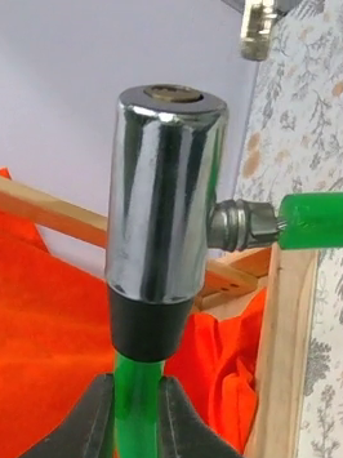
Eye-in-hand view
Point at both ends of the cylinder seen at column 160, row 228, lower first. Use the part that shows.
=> column 147, row 361 and column 175, row 86
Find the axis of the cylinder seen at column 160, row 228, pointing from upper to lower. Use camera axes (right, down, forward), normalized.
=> [-0.10, 0.88, 0.46]
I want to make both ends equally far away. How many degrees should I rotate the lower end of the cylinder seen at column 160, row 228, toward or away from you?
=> turn it 29 degrees toward me
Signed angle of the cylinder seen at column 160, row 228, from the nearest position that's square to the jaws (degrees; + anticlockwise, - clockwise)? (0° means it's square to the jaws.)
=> -4
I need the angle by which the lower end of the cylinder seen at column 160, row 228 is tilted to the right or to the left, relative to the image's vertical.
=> 6 degrees to the left
